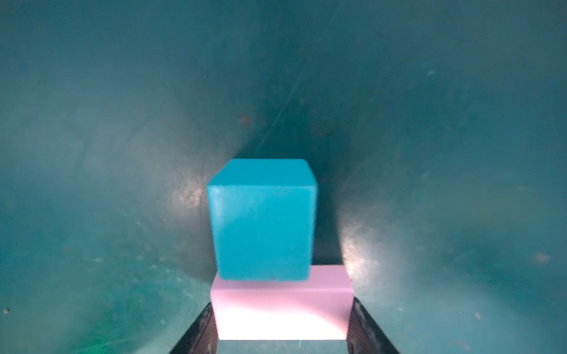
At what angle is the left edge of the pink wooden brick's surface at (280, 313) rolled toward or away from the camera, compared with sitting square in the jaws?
1 deg away
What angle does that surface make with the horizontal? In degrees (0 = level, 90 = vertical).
2 deg
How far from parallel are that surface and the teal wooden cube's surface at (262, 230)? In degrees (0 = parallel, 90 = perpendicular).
1 deg
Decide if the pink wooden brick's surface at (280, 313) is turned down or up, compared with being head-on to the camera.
Down
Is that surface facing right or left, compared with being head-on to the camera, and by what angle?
0 deg
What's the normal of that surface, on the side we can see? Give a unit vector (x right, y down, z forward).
x=0.01, y=0.29, z=-0.96
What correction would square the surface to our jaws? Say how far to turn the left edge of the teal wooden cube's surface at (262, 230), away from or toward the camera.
Turn it 2 deg toward the camera
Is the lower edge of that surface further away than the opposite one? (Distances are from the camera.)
Yes
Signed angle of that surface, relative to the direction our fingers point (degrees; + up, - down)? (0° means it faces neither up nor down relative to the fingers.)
5
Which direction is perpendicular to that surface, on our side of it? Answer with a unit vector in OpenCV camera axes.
x=0.00, y=0.28, z=-0.96
